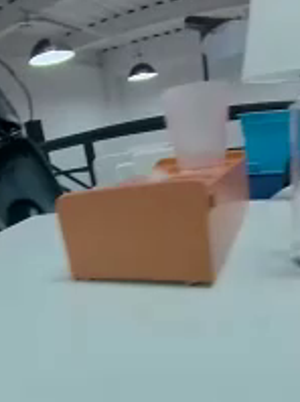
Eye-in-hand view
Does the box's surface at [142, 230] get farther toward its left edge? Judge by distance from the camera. Yes
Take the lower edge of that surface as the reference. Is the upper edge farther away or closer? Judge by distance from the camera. Closer
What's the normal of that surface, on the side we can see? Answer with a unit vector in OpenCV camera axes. x=-0.40, y=0.19, z=-0.90
